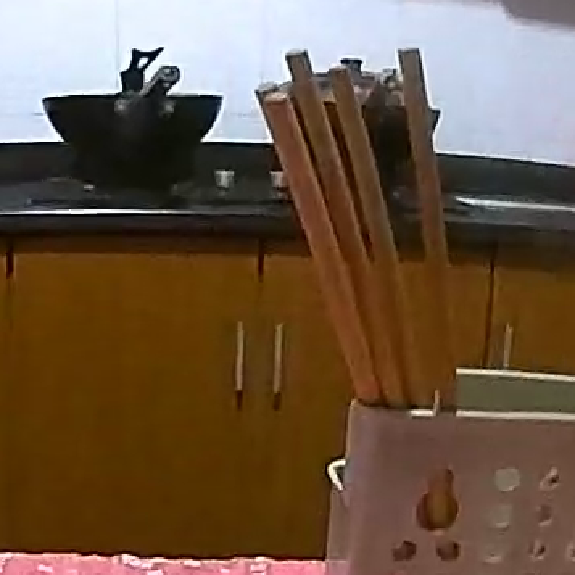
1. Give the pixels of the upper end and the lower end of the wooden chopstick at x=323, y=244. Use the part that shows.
x=271, y=85 and x=370, y=404
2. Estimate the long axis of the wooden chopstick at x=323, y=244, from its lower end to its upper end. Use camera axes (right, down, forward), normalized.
[-0.27, -0.83, -0.49]
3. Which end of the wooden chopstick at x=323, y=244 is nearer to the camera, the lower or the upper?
The upper end.
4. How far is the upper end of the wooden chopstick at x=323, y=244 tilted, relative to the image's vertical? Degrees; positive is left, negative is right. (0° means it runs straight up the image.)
17
